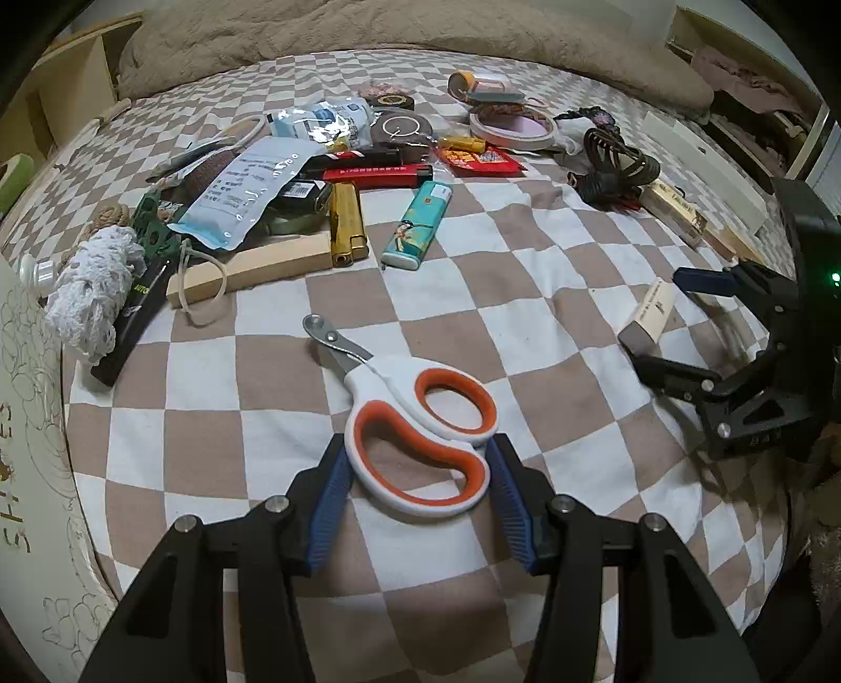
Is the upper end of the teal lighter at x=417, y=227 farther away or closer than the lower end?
Farther away
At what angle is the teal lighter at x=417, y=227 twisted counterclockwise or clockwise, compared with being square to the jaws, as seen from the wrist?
CW by 22 deg
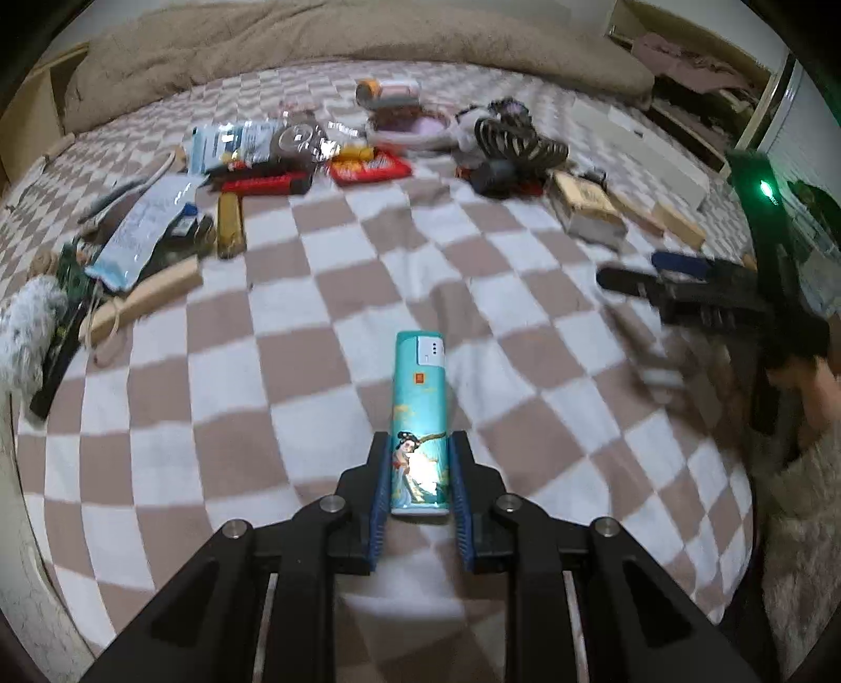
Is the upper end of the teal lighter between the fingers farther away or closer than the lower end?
Farther away
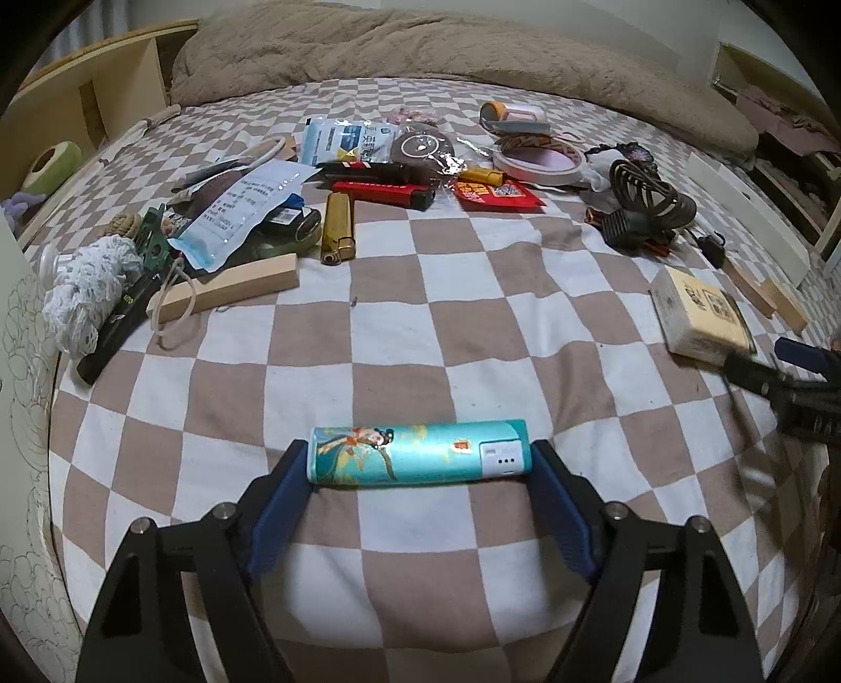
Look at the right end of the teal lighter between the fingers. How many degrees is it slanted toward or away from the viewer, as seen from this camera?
Away by 2 deg
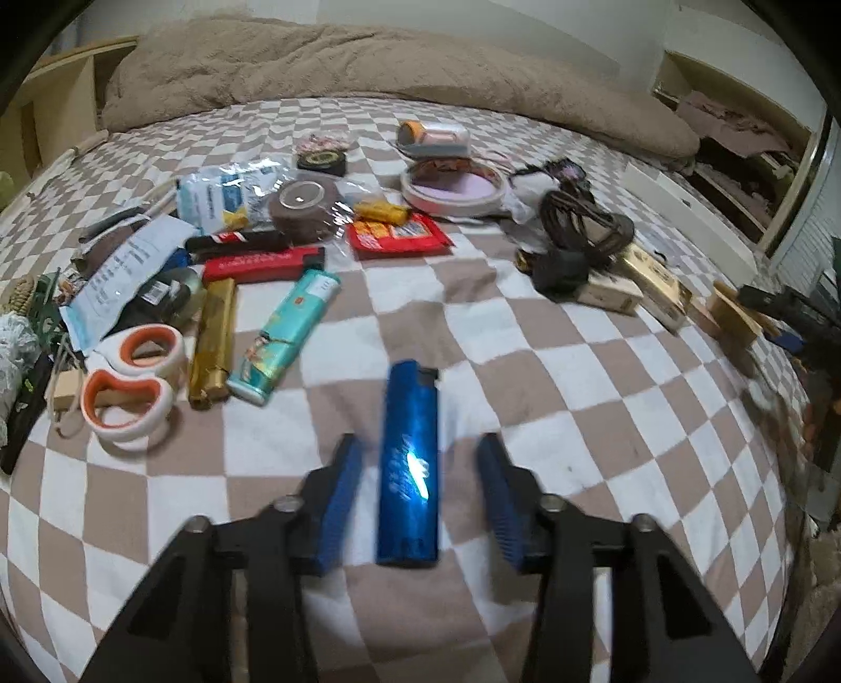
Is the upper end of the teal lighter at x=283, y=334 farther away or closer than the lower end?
Farther away
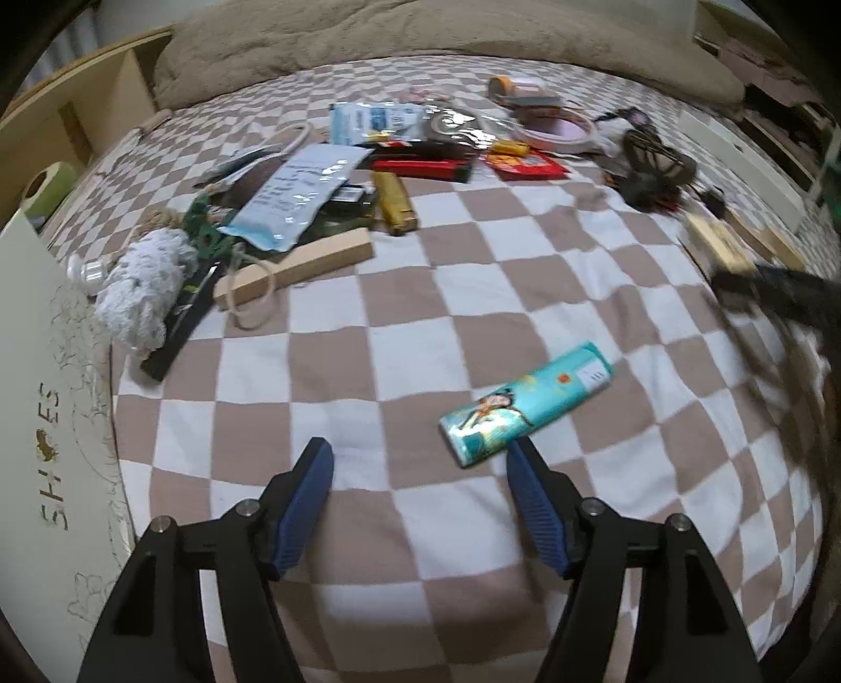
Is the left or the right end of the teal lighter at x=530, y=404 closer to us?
Left
